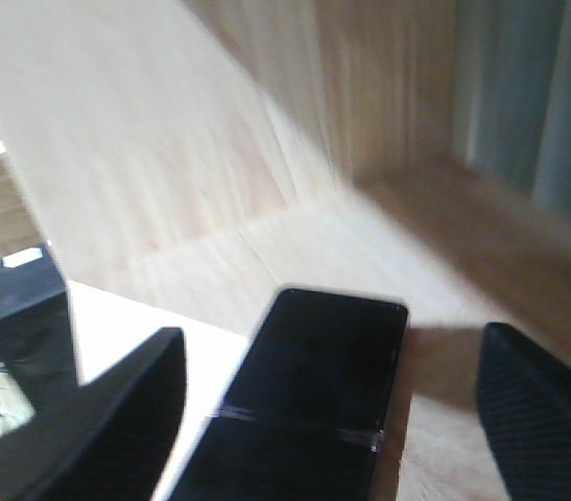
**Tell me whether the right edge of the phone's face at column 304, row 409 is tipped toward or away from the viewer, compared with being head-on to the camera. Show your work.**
Normal (right, down, forward): (-0.15, -0.80, -0.57)
Result: Toward.

